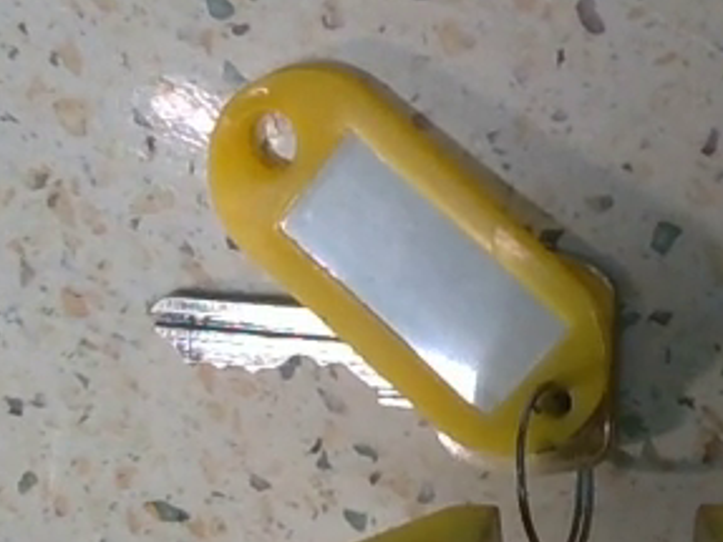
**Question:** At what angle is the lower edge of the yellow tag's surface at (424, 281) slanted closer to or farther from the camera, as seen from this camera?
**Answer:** 16° farther from the camera.

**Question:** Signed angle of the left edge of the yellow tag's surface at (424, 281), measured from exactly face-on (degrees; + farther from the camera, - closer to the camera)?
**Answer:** 23

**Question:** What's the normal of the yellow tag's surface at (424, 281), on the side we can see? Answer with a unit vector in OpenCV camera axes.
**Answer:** x=-0.43, y=0.24, z=-0.87

